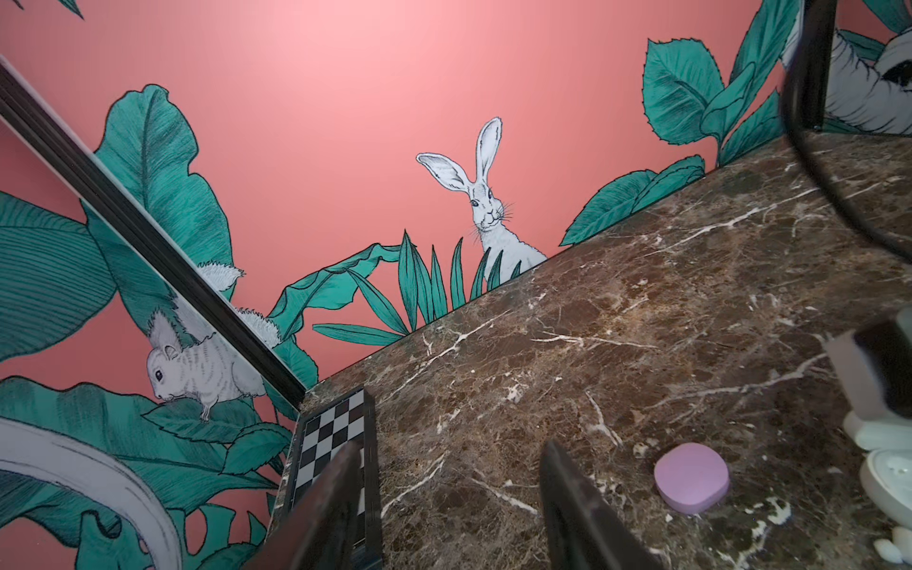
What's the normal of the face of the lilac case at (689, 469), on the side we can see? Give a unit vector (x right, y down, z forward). (-0.39, -0.77, -0.50)
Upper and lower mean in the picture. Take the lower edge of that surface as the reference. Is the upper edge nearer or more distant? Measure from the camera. more distant
